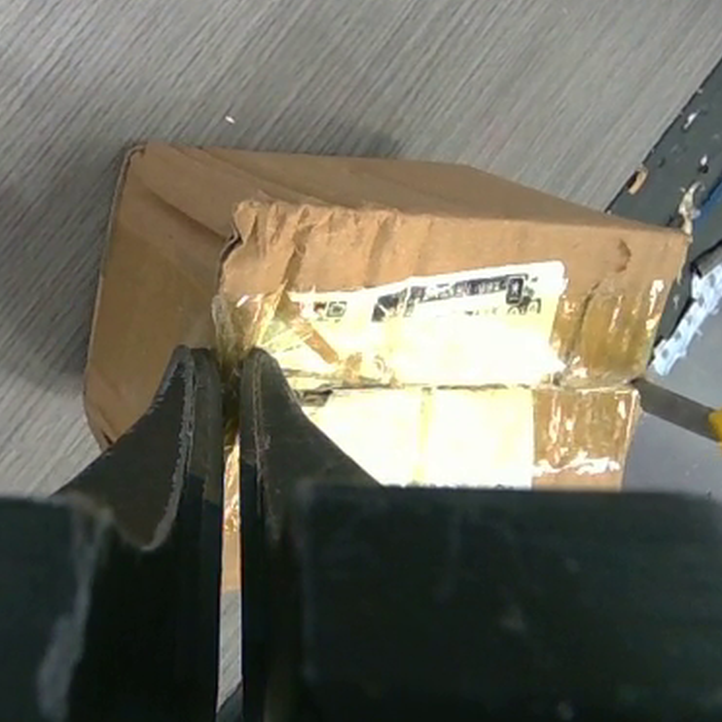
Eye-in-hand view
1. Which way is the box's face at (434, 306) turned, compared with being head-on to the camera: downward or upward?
down
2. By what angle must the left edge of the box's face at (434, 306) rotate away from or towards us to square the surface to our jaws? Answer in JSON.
{"turn": "away", "degrees": 24}
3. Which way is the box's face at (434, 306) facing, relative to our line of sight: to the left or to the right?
right
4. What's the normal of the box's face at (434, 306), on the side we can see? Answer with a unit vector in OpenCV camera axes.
(0.53, 0.41, -0.74)
